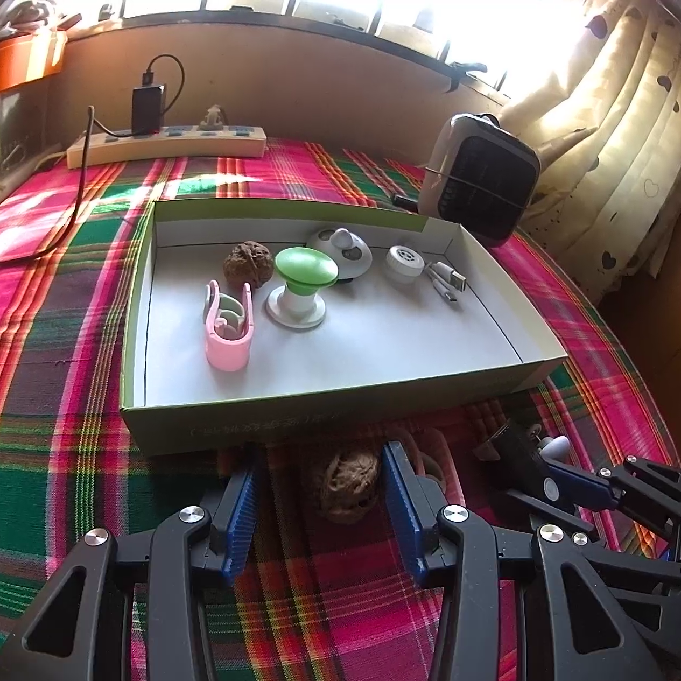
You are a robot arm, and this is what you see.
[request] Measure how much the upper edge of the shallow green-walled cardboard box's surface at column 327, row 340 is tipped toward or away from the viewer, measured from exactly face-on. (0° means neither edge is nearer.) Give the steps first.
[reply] Normal (right, down, forward): x=0.29, y=-0.64, z=-0.71
Result: 42° away
